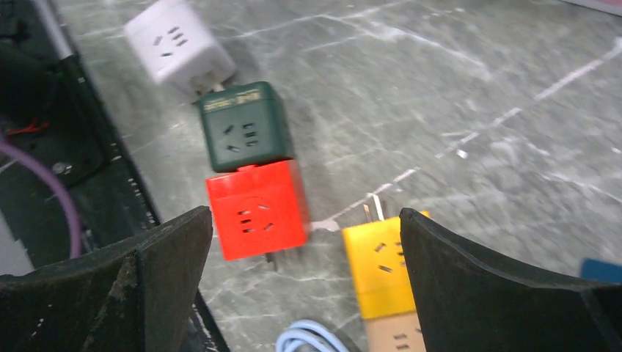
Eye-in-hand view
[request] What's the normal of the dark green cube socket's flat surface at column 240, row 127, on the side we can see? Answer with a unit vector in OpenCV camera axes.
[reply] [-0.09, -0.04, -0.99]
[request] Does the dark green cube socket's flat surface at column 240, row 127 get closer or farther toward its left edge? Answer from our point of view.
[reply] Farther.
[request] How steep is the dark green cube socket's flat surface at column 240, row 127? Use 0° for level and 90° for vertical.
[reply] 2°.
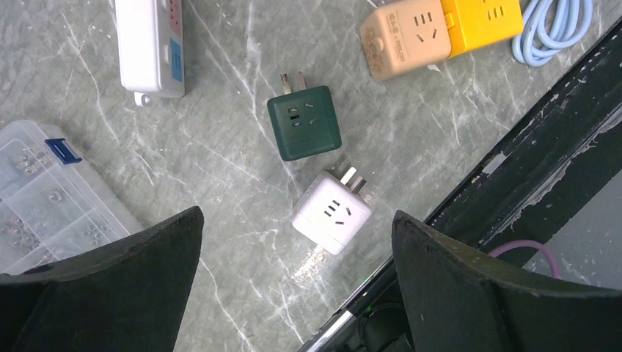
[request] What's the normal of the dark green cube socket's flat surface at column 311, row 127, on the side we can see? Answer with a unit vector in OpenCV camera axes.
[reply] [0.04, 0.15, -0.99]
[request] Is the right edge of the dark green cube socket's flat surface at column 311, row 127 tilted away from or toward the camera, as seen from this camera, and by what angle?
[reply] 2° away from the camera.
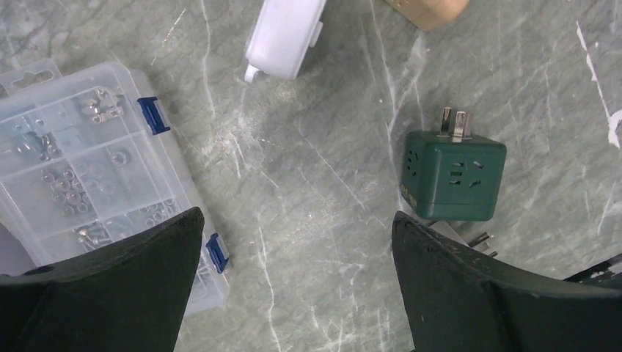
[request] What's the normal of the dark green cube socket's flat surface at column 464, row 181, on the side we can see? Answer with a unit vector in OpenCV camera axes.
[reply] [-0.02, 0.27, -0.96]
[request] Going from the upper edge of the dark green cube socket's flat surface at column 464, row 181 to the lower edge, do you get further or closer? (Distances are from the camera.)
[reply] Further.
